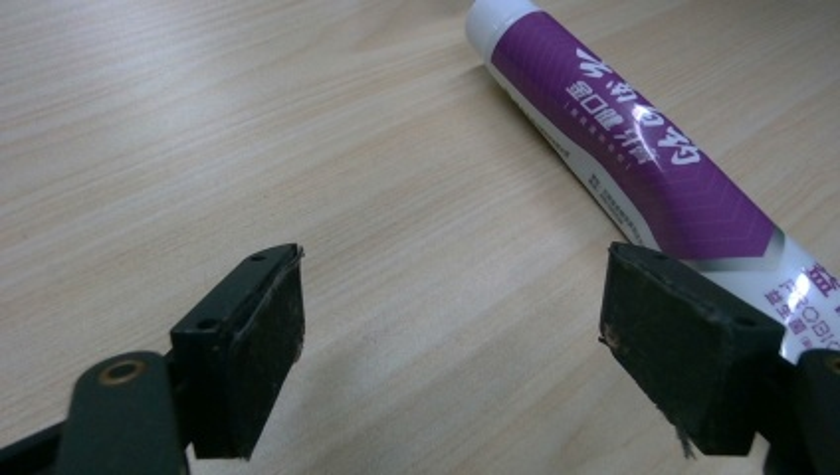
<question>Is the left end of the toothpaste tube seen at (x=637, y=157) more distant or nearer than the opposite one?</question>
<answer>More distant.</answer>
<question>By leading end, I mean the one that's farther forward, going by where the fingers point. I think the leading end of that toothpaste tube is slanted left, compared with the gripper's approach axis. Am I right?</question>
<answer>Yes.</answer>
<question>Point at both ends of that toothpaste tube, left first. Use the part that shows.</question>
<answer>(x=474, y=3) and (x=839, y=349)</answer>
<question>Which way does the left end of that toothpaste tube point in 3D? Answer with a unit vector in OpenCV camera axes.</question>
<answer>(-0.50, -0.76, 0.42)</answer>
